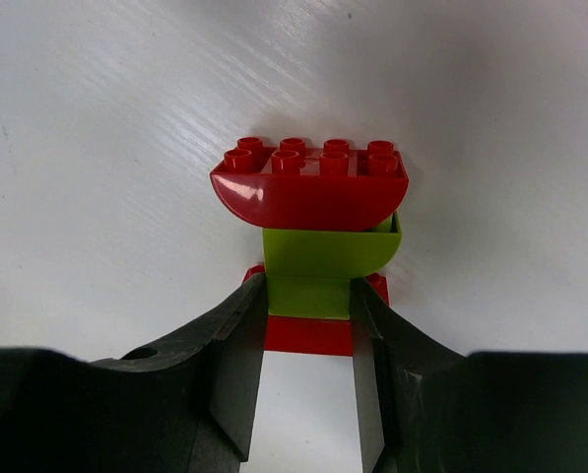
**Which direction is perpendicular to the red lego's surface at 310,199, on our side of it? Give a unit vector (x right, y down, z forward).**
[-0.10, 0.50, -0.86]

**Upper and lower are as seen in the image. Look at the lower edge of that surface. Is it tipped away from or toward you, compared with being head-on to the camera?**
Away.

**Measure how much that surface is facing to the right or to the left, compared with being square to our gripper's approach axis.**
1 degree left.

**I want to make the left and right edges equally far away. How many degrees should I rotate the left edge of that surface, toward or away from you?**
Turn it 4 degrees toward me.

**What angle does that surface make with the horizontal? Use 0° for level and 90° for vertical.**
3 degrees.

